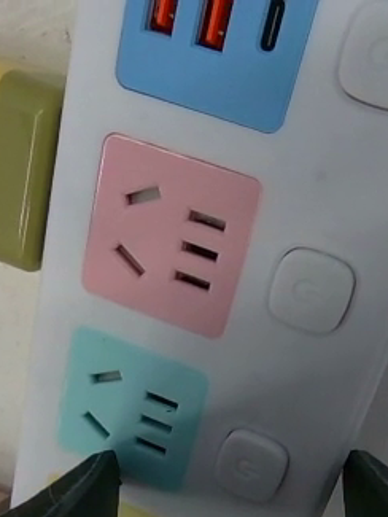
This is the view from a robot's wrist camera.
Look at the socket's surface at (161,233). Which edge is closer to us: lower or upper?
Upper.
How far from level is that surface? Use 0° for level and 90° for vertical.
1°.
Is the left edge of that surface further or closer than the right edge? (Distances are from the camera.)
Further.
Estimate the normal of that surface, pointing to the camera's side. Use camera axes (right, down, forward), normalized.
(-0.34, 0.19, -0.92)
